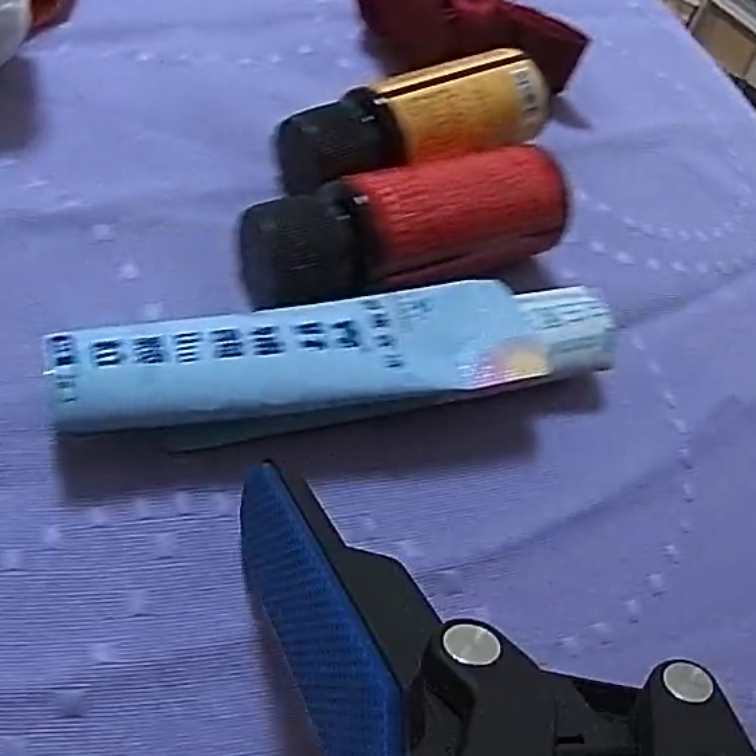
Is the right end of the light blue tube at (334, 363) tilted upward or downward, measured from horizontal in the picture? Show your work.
Ends: right (613, 316); left (48, 399)
Result: Upward
